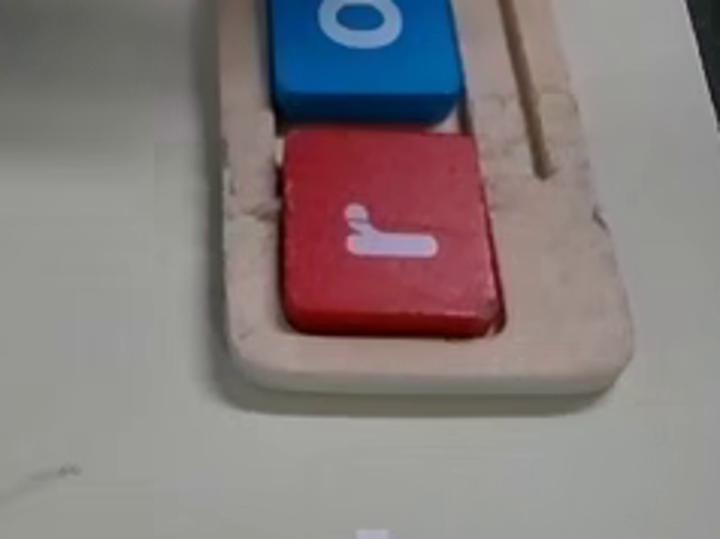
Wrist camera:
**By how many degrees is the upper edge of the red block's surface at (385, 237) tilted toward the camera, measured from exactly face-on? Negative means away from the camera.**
-27

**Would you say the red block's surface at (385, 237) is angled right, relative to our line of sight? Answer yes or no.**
yes

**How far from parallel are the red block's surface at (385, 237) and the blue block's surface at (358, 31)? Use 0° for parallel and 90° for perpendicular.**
0 deg

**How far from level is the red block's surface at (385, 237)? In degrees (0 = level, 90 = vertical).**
1 deg

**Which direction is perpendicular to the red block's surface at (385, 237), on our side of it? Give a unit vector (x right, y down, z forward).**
[0.13, -0.42, -0.90]

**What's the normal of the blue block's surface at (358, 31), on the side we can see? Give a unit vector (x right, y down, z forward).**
[0.13, -0.43, -0.89]

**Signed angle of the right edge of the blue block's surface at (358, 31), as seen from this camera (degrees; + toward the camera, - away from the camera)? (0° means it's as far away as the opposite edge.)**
-9

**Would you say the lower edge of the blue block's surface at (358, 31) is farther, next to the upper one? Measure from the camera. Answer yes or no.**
no

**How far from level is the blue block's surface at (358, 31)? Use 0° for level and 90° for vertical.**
1 deg

